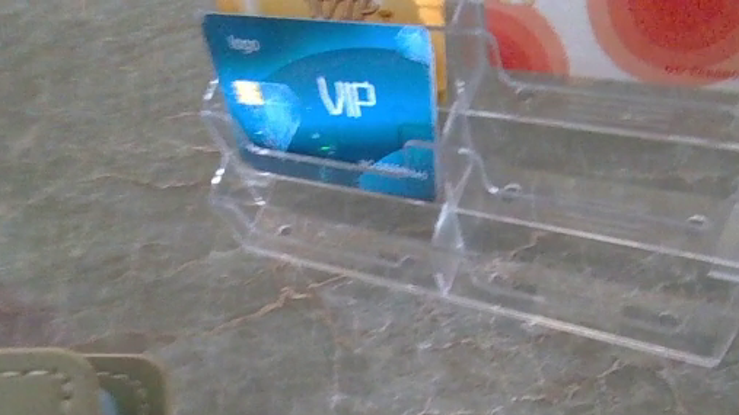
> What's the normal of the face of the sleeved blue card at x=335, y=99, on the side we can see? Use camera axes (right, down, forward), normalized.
[-0.49, 0.50, -0.72]
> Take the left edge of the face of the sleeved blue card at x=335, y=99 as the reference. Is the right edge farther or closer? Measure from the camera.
closer
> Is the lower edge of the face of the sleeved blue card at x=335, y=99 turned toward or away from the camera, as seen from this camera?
away
